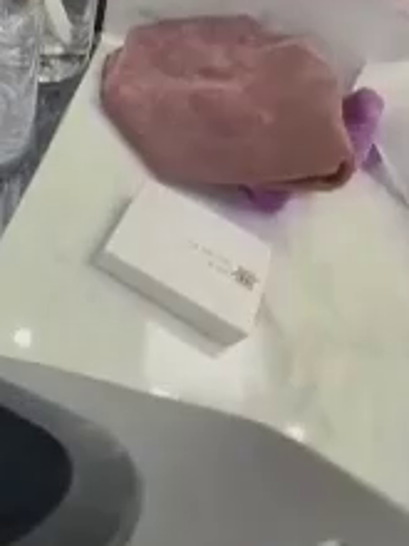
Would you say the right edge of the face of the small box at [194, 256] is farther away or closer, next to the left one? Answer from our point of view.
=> Farther away.
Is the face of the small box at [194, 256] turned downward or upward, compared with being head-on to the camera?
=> Up.
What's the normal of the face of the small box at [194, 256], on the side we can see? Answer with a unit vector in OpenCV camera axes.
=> [0.40, -0.44, -0.80]
